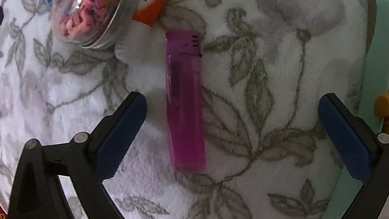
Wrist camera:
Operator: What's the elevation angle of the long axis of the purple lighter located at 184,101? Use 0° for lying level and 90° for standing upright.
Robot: 0°
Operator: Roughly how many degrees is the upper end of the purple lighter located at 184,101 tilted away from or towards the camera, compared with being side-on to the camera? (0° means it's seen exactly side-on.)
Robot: 3° towards the camera
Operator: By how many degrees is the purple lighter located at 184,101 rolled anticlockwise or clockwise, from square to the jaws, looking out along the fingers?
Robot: 2° anticlockwise
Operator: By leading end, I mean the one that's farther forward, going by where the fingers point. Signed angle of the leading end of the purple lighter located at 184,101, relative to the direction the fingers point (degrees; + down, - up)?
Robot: -59
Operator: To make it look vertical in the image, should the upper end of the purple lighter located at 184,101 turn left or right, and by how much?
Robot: turn it 1° right
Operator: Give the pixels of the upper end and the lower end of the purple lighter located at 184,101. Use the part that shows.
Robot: 184,30 and 187,172
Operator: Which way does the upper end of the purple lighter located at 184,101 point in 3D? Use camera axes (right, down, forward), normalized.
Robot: [-0.02, -1.00, -0.08]
